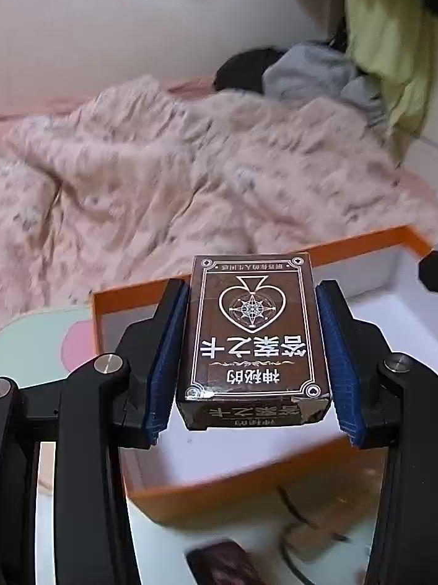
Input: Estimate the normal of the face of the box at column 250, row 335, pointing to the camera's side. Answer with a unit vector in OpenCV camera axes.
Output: (-0.09, -0.64, -0.76)
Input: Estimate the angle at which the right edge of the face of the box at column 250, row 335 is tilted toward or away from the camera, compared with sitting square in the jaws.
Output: 3 deg toward.
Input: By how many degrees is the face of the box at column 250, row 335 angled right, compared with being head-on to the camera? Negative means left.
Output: -2
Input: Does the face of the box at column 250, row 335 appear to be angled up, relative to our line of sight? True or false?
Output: True.
